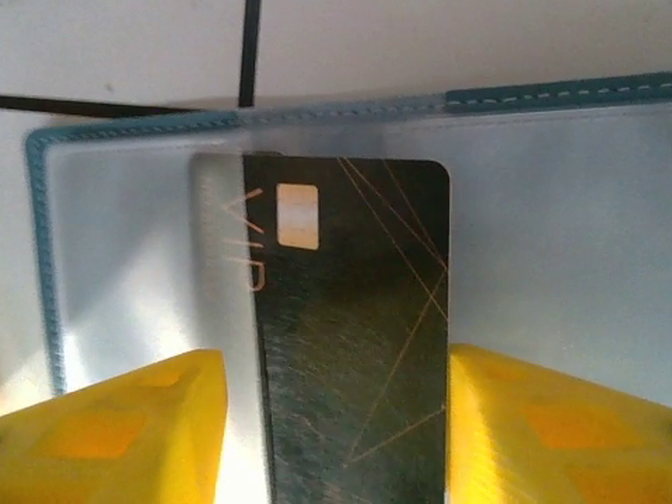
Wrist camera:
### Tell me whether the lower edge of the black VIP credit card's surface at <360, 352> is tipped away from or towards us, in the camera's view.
away

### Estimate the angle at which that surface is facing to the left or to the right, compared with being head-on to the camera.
left by 18°

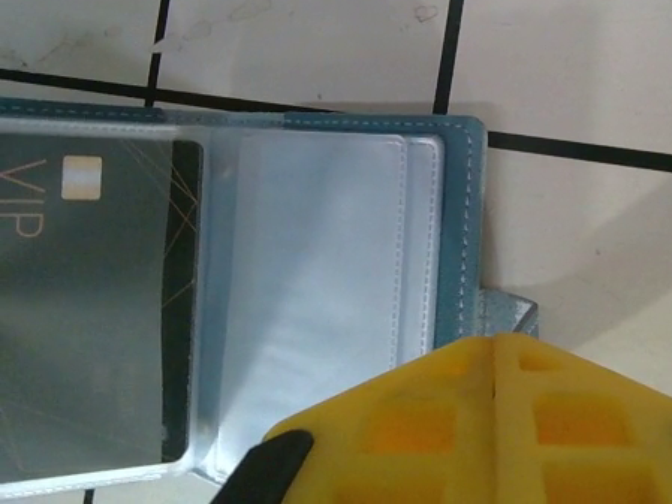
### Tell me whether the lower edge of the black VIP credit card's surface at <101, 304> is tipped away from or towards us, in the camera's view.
away

